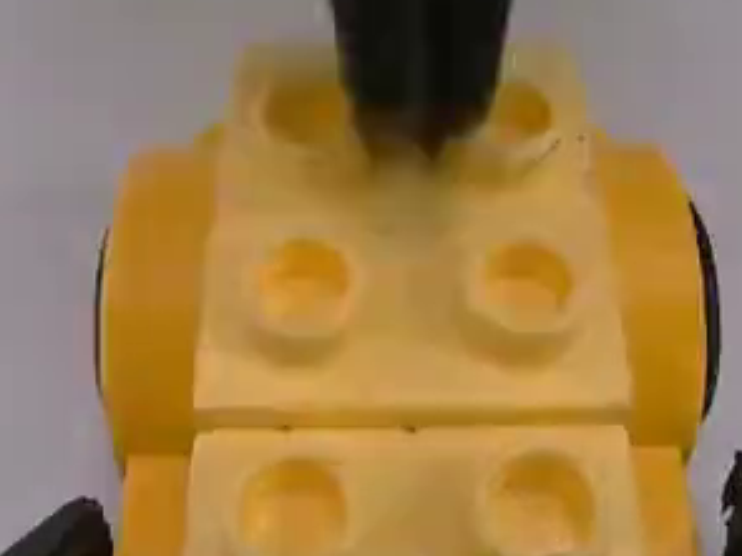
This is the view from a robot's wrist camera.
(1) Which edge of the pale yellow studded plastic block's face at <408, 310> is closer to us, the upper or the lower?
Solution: Lower
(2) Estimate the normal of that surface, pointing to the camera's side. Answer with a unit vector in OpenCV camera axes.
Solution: [-0.02, -0.45, -0.89]
